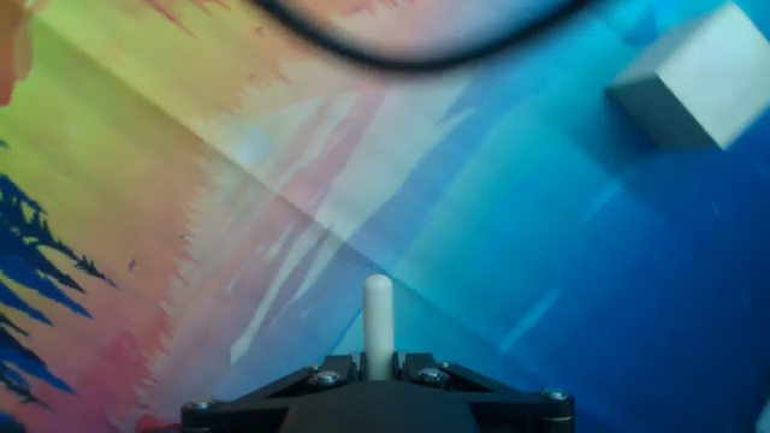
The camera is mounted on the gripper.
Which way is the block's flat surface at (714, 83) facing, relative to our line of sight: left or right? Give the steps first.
Normal (right, down, forward): x=0.07, y=0.10, z=-0.99
Result: Right.
